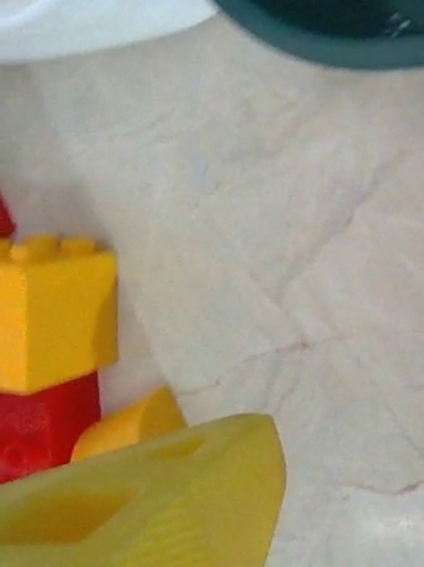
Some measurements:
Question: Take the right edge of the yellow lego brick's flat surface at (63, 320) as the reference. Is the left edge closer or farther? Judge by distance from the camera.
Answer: Closer.

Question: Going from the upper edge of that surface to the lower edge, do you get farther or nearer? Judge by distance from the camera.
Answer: Farther.

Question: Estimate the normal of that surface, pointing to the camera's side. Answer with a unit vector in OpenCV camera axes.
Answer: (0.74, 0.15, -0.66)

